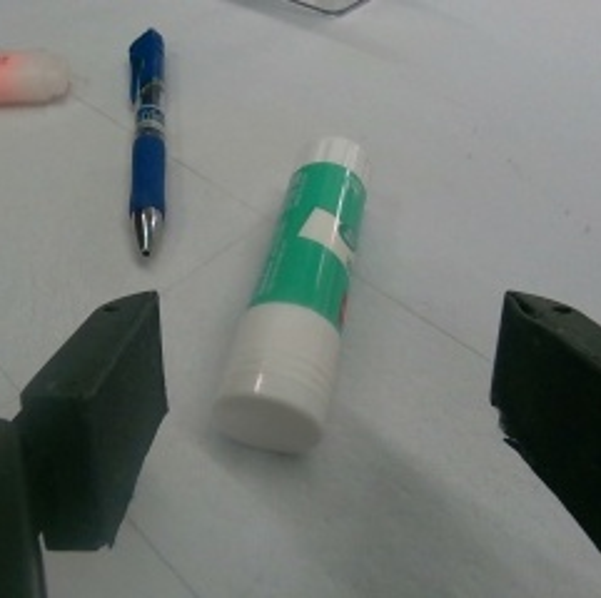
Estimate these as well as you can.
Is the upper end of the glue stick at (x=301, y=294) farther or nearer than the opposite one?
Farther.
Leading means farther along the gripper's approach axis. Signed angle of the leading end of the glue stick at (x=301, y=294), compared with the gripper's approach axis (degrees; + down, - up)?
-34
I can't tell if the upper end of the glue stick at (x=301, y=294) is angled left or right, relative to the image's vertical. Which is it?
Right.
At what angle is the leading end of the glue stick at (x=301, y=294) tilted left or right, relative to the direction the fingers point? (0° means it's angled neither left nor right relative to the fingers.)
Right by 16°.
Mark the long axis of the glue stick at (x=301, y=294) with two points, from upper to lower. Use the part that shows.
(x=344, y=139) and (x=258, y=448)
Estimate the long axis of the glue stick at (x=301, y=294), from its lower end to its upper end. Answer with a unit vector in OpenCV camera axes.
[0.21, -0.75, 0.63]
